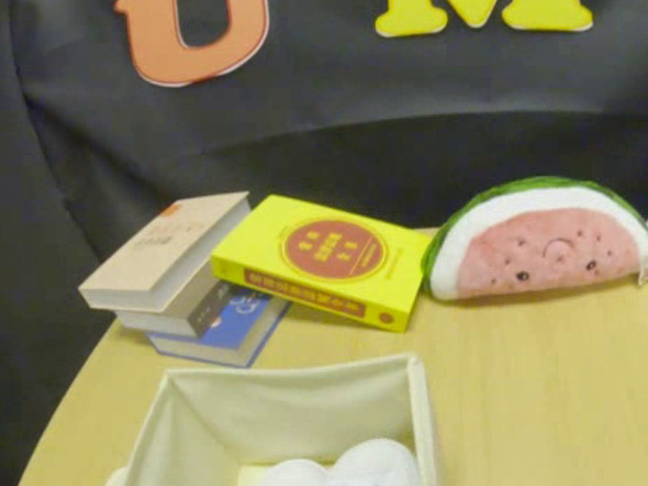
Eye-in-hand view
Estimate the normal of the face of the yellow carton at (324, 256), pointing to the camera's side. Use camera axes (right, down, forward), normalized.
x=0.05, y=-0.78, z=-0.63

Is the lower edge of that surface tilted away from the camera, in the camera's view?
no

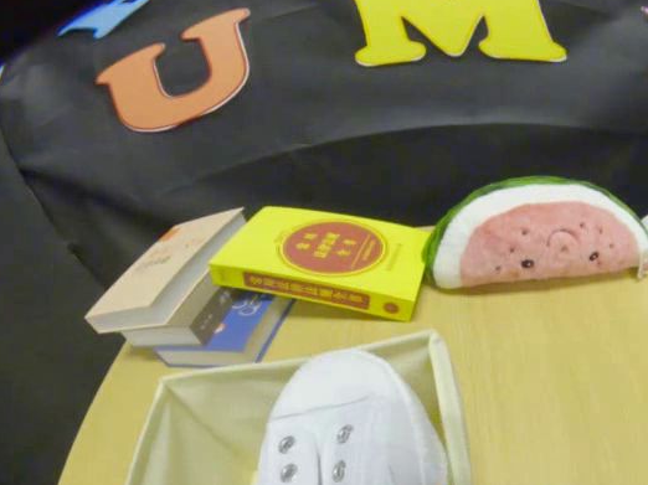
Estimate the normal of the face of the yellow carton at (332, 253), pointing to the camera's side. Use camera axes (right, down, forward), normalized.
x=0.00, y=-0.81, z=-0.58

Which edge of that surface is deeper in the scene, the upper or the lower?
the upper edge

